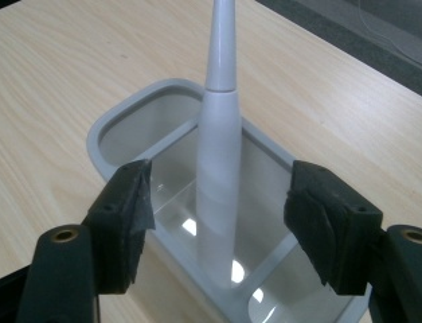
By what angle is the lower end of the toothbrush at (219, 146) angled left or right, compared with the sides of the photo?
left by 1°

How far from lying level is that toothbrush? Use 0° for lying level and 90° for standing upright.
48°

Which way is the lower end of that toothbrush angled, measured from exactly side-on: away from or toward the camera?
away

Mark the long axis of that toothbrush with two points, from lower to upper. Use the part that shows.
(216, 286) and (223, 0)

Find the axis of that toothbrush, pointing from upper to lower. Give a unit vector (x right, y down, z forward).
[-0.01, 0.94, 0.33]

